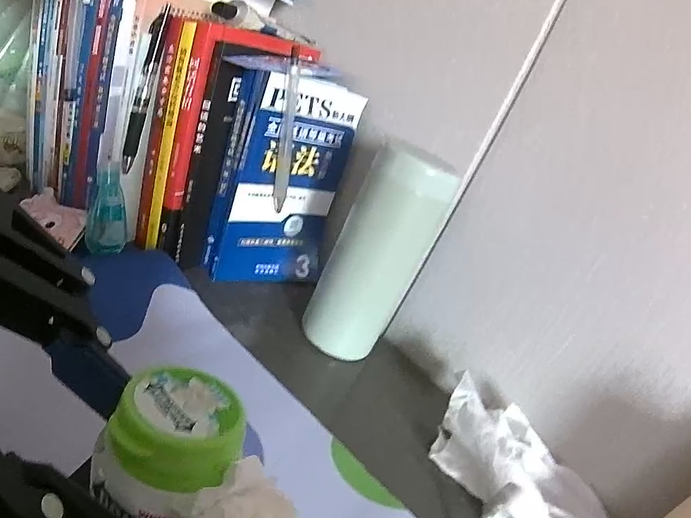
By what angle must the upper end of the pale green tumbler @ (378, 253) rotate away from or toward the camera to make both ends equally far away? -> turn it 22 degrees away from the camera
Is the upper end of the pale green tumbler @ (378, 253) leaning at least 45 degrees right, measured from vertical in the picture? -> no
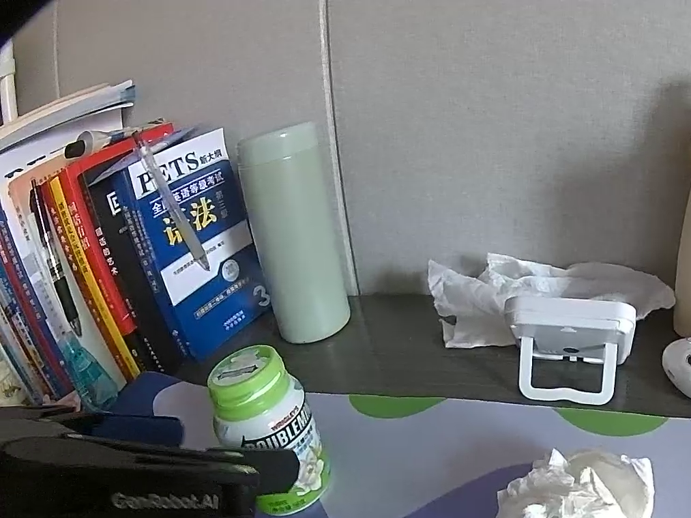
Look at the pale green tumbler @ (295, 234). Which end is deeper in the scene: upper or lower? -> lower
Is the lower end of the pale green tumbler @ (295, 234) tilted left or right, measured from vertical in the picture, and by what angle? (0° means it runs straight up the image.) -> 12 degrees right
